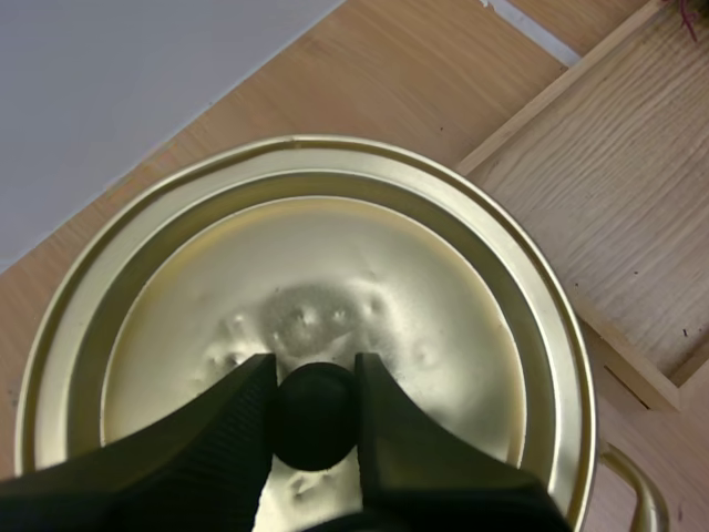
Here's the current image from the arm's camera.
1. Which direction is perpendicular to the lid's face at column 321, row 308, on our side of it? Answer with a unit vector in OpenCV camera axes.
x=-0.01, y=-0.12, z=-0.99
